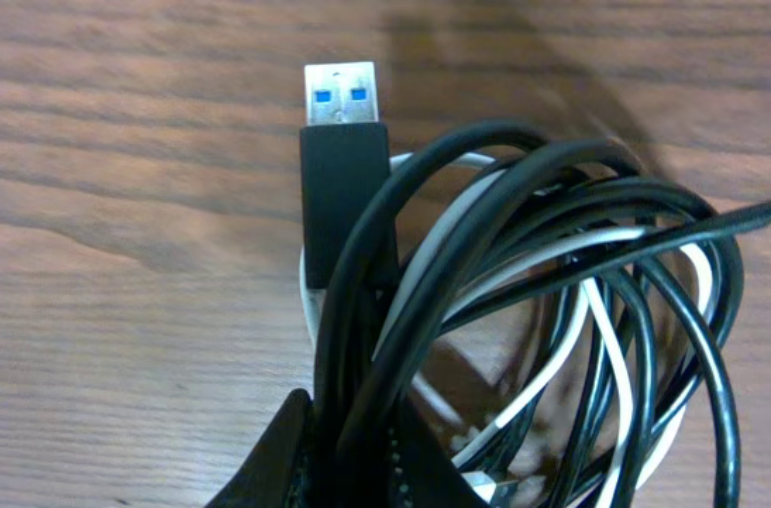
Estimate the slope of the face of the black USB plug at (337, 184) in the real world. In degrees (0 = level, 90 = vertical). 12 degrees
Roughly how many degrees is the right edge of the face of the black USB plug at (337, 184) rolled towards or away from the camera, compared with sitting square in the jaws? 1 degree towards
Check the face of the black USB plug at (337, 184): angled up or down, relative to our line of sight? up
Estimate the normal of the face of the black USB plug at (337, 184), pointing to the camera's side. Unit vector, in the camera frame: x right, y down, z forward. [0.06, -0.13, -0.99]
